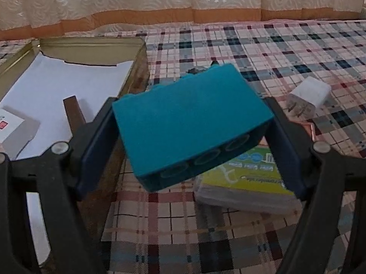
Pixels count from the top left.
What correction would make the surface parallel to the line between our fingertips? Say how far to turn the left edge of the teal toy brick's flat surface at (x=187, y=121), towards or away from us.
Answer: 0°.
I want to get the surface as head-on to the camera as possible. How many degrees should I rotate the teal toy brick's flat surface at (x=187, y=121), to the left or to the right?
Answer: 0°.
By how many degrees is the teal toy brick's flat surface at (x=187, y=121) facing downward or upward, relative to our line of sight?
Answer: Upward by 28°.
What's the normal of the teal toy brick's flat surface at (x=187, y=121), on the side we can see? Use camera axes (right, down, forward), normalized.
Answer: [-0.01, -0.41, -0.91]
